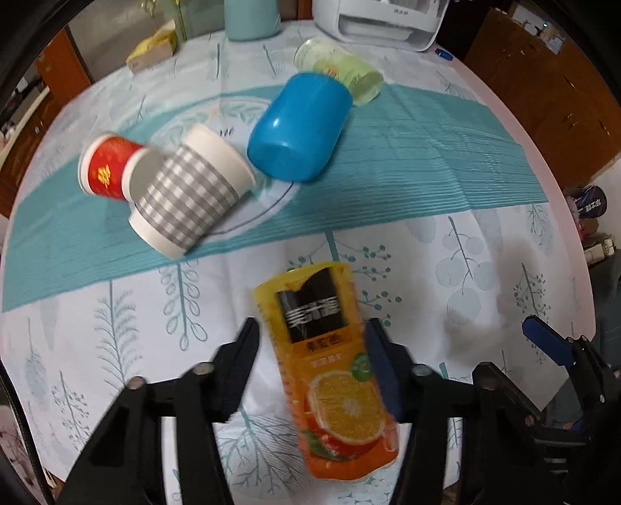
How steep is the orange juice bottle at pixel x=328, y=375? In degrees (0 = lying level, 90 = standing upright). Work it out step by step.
Ends: lower x=357, y=479; upper x=299, y=267
Axis, upper to lower (right, down, forward): (0.26, 0.91, -0.33)
Up: (0.07, -0.33, -0.94)
Result: 1°
